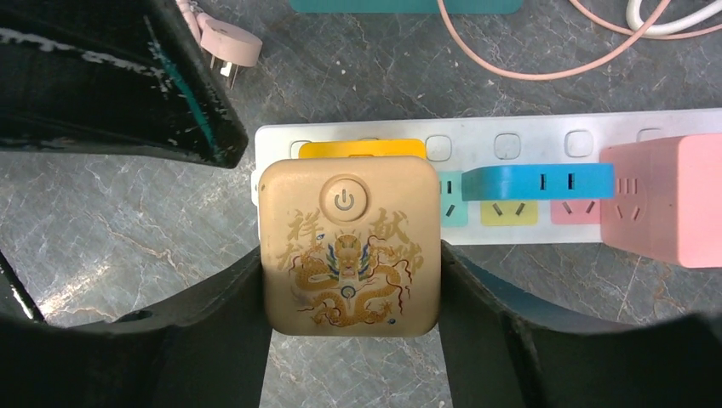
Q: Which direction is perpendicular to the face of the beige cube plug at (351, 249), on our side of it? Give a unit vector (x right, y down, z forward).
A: (-0.04, 0.04, -1.00)
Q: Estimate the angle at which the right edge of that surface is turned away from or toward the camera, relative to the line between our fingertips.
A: Toward the camera by 3°
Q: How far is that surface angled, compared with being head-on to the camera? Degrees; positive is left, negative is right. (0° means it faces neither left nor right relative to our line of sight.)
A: 4
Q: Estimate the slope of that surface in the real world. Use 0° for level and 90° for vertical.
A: 1°
